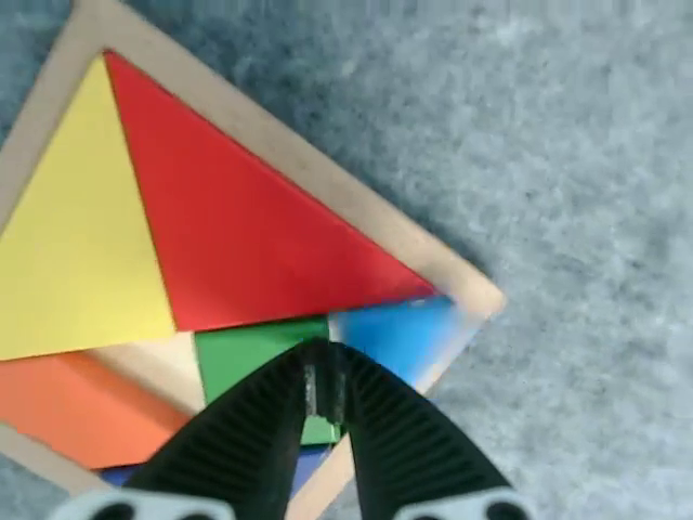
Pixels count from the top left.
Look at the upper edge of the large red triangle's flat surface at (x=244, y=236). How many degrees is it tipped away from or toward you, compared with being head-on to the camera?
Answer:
13° toward
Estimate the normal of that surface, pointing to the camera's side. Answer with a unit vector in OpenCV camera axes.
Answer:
[-0.04, 0.26, -0.97]
